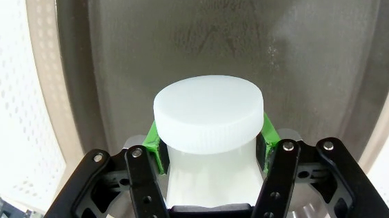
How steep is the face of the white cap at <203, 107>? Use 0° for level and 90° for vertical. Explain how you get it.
Normal (right, down, forward): x=-0.11, y=-0.79, z=-0.60
Up: x=-0.10, y=0.55, z=-0.83
Result: 86 deg

